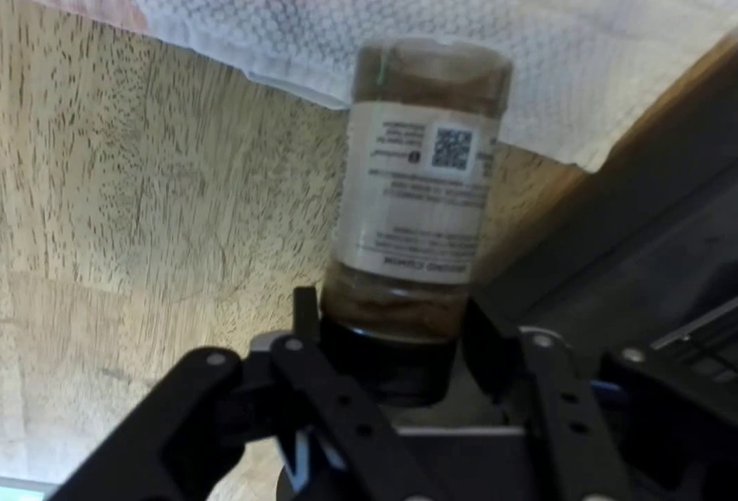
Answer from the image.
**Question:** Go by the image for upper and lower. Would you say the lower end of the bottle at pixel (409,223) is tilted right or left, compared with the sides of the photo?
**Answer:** Left.

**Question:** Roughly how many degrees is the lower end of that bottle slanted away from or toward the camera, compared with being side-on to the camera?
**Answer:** 4° away.

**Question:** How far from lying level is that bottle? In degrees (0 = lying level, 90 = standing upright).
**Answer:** 33°.

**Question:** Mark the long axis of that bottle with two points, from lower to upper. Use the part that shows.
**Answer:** (380,395) and (441,39)

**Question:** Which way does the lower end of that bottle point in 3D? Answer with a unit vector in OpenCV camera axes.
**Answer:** [-0.16, 0.98, 0.12]

